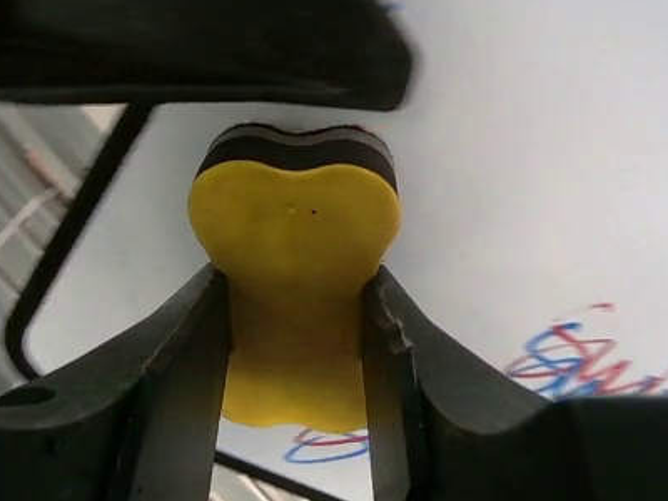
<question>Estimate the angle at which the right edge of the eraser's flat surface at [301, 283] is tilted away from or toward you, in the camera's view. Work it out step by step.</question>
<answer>Normal (right, down, forward): x=-0.07, y=0.56, z=-0.82
Result: Toward by 8 degrees.</answer>
